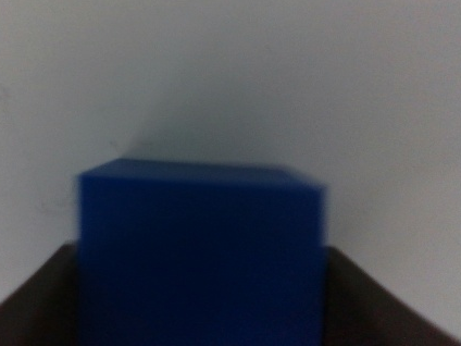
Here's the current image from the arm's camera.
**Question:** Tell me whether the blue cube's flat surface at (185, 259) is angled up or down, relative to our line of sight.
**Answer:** down

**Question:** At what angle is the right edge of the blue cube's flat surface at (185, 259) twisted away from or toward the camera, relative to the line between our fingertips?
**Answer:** 4 degrees toward the camera

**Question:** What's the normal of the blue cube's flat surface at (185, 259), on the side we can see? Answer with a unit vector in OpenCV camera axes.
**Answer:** [0.06, 0.07, -1.00]

